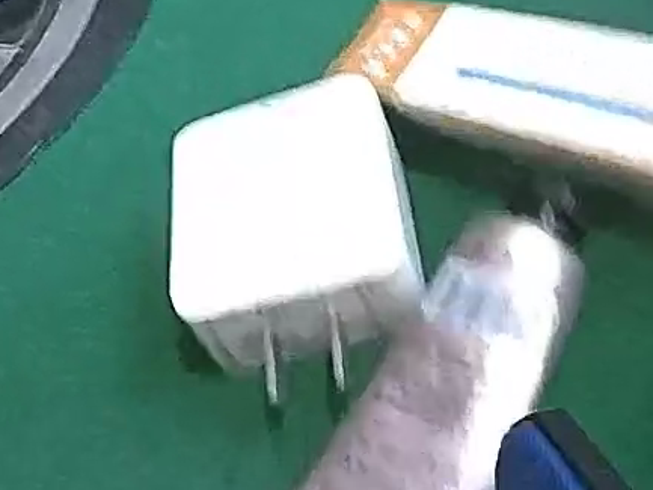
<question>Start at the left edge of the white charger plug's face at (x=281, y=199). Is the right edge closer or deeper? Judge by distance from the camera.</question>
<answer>Closer</answer>
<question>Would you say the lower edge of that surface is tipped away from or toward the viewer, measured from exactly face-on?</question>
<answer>Toward</answer>
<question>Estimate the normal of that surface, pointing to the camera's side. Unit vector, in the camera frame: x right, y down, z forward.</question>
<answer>[-0.27, -0.56, -0.78]</answer>
